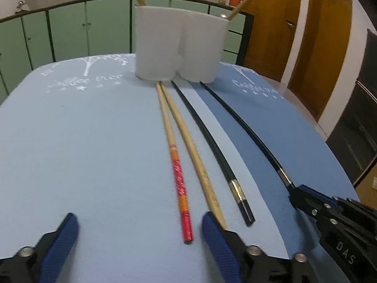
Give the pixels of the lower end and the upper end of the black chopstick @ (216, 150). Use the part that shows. (252, 224) and (171, 81)
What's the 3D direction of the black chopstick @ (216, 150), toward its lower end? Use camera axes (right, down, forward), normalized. [0.32, 0.67, -0.67]
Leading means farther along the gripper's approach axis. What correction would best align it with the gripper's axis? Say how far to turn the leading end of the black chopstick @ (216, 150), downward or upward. turn it 34° down
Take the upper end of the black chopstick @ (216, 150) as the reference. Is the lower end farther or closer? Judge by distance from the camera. closer
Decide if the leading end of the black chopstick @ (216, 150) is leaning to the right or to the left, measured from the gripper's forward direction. left
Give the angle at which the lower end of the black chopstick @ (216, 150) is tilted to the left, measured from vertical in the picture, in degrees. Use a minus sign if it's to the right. -29
